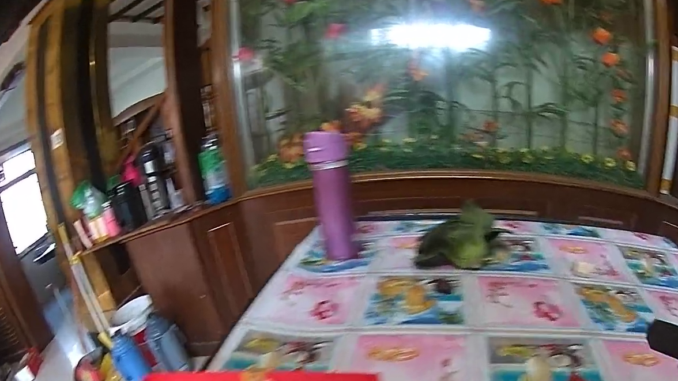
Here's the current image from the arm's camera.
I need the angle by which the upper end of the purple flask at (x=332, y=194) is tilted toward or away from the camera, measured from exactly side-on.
Toward by 13 deg.
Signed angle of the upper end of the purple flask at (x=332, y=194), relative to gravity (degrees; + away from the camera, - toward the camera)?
-1
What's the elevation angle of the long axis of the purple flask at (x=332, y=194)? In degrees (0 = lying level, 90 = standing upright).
89 deg.
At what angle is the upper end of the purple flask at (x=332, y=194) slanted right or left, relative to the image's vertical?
Left by 8 deg.
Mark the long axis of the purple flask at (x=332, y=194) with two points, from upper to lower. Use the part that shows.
(x=323, y=129) and (x=342, y=260)
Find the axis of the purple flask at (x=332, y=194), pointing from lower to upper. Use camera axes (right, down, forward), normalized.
x=-0.14, y=-0.97, z=-0.21
